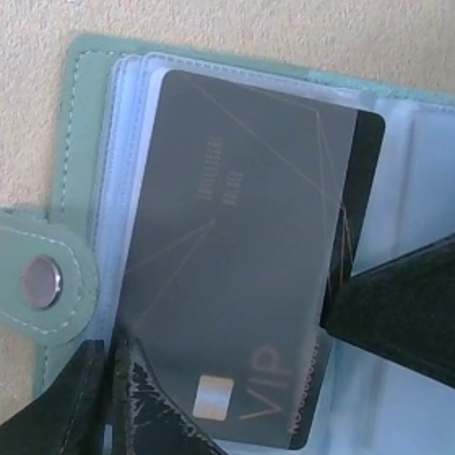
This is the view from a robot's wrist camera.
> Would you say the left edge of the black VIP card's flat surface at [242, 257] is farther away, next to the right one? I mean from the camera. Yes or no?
No
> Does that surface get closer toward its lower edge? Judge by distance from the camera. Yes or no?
No
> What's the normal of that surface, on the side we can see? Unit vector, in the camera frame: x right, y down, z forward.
[0.22, 0.10, -0.97]
